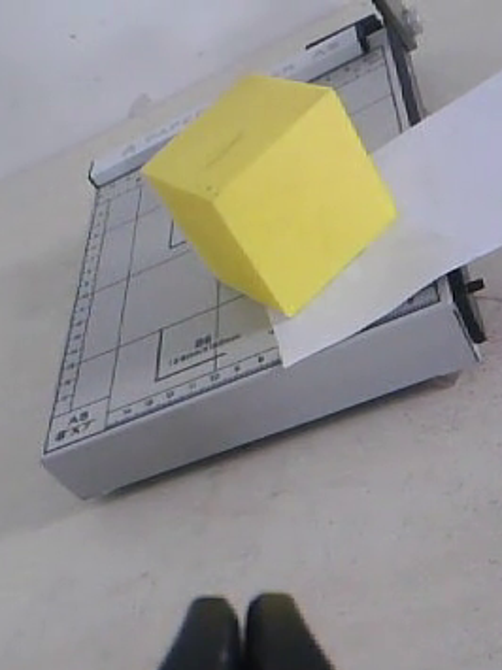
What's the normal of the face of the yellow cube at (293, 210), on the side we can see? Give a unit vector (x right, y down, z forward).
x=0.50, y=0.26, z=-0.82

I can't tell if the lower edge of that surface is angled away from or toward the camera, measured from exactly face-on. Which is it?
away from the camera

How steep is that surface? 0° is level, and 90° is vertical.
86°

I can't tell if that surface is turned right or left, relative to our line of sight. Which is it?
right

